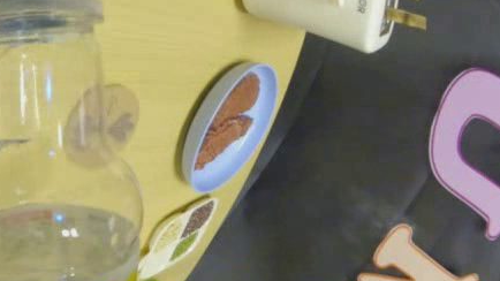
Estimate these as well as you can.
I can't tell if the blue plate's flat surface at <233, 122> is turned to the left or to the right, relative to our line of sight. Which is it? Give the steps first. Normal (right, down, forward): (0.83, 0.45, -0.34)
Result: To the right
